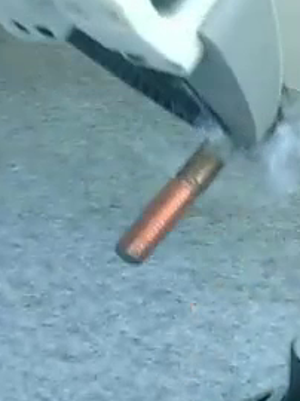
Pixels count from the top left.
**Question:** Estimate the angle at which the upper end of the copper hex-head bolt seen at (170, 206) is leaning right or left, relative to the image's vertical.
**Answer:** 40 degrees right

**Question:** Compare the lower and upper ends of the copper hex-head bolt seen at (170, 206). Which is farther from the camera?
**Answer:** the upper end

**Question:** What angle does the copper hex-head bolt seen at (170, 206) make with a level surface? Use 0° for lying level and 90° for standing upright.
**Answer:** 24 degrees

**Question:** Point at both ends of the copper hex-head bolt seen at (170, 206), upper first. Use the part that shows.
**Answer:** (214, 153) and (124, 260)

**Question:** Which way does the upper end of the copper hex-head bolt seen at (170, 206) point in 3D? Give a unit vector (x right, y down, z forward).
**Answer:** [0.60, -0.73, 0.32]

